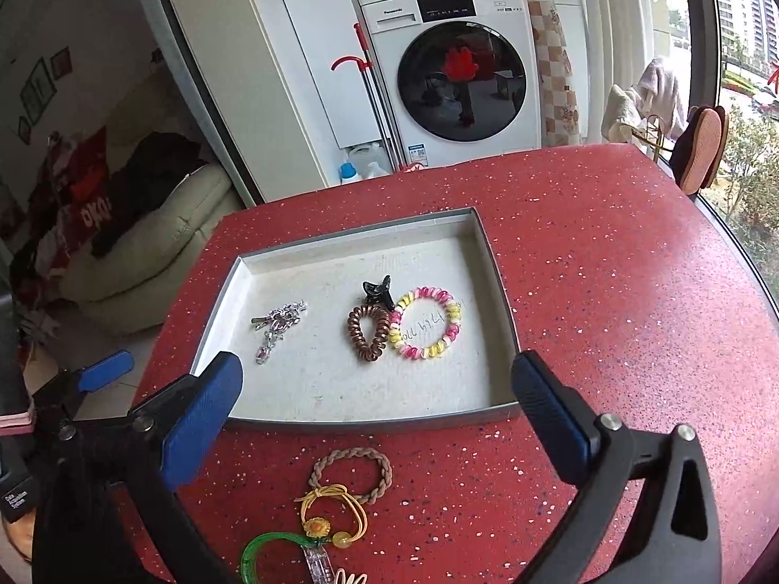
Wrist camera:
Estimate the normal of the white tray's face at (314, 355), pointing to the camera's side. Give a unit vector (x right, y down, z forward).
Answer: x=-0.24, y=-0.63, z=-0.74
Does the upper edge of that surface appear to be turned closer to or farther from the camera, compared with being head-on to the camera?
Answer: Farther from the camera.
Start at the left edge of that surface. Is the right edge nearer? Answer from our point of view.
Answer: Yes.
